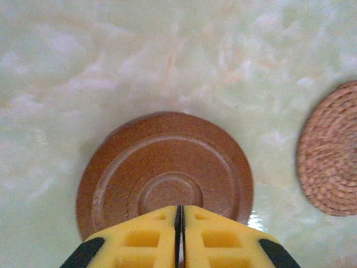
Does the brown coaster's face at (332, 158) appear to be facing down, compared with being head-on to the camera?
Yes.

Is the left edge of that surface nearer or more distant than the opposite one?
Nearer.

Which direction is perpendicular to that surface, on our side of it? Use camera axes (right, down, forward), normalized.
(0.24, 0.16, -0.96)

